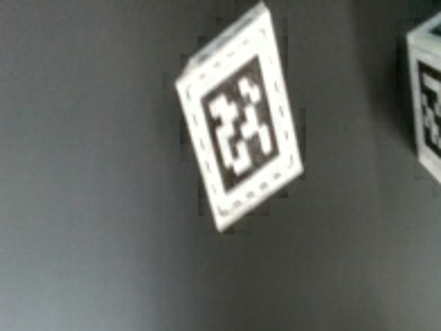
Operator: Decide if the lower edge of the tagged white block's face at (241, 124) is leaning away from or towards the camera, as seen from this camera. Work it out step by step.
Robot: Normal (right, down, forward): x=-0.06, y=0.25, z=-0.97
Result: away
